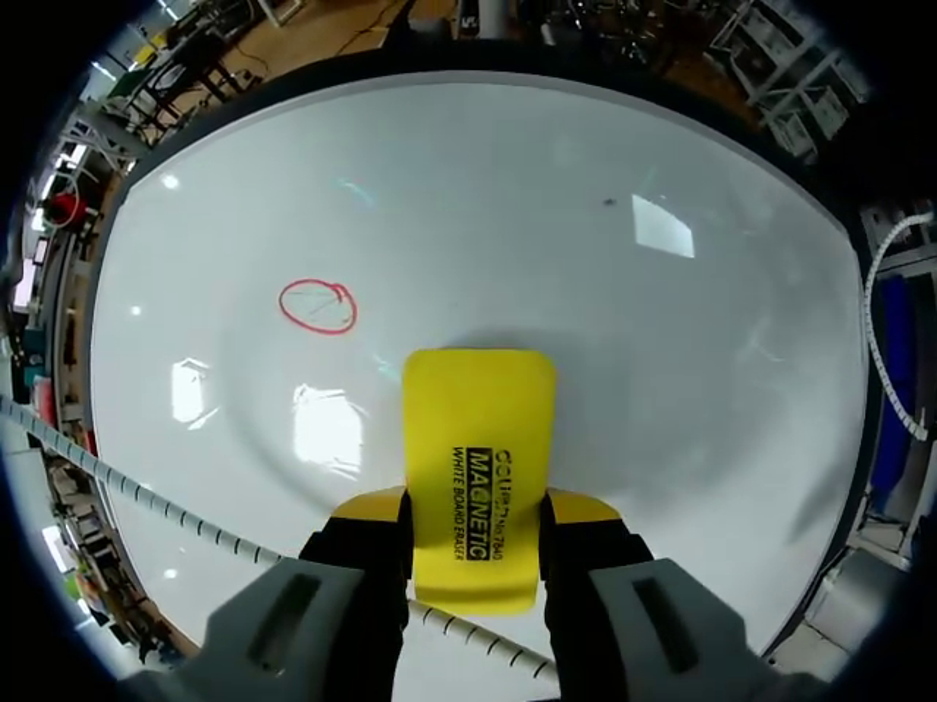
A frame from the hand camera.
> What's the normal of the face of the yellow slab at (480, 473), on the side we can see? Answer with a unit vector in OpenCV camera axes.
(-0.05, -0.01, -1.00)
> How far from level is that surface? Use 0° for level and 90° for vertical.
2°
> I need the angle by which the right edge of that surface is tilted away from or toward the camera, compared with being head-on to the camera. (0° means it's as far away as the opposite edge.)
0°
